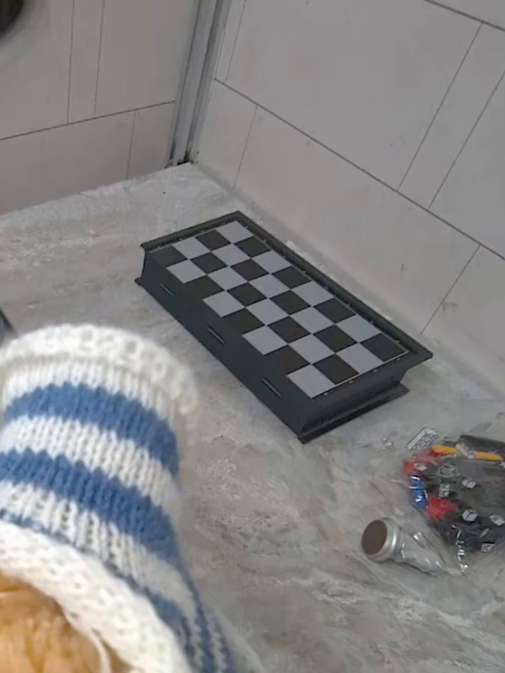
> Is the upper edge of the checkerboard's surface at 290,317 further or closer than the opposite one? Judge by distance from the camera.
Further.
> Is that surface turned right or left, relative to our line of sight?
Right.
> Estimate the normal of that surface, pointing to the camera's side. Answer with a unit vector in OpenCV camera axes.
[0.26, -0.78, -0.57]
